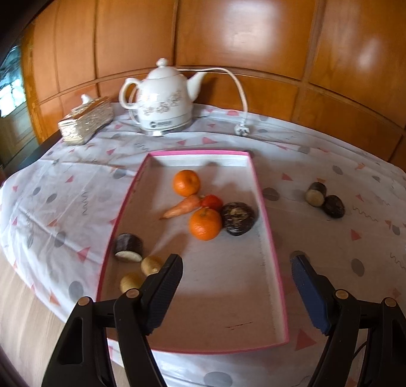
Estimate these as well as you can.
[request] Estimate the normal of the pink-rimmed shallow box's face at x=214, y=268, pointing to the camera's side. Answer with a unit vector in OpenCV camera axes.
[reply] [-0.03, -0.72, -0.70]
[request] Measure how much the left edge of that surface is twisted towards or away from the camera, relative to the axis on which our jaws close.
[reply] towards by 5 degrees
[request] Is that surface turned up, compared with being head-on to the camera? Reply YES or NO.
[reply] YES
